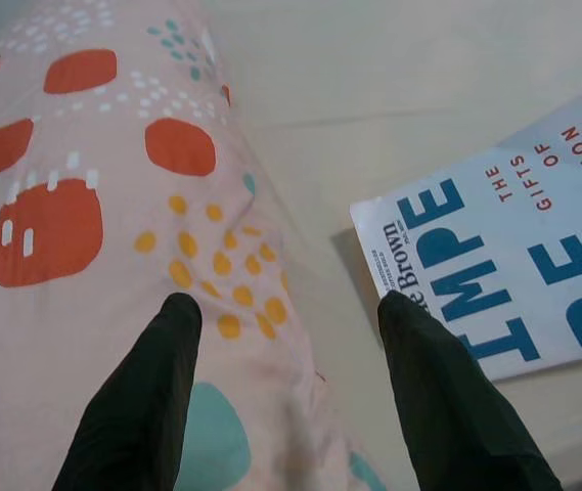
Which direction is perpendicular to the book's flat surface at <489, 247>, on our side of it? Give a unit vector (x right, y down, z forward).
(-0.46, -0.27, -0.85)
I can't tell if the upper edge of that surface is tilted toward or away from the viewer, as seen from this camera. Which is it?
away
